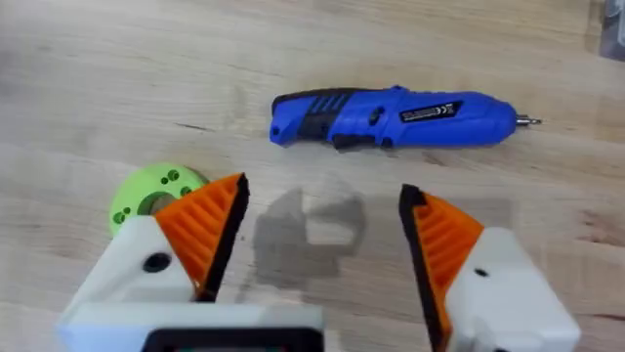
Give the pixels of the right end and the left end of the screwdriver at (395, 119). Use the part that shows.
(540, 125) and (270, 113)

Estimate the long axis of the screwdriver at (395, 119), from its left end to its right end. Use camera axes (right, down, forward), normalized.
[0.99, 0.06, -0.12]

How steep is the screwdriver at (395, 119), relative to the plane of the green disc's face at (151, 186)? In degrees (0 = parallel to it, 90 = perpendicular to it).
2 degrees.

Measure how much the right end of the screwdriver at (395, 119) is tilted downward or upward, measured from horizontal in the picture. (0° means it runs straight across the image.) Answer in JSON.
{"direction": "down", "degrees": 3}

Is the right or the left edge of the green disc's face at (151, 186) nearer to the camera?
Right.

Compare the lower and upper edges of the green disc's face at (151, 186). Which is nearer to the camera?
Lower.

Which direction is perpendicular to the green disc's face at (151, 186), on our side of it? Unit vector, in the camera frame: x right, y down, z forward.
[-0.07, -0.18, -0.98]

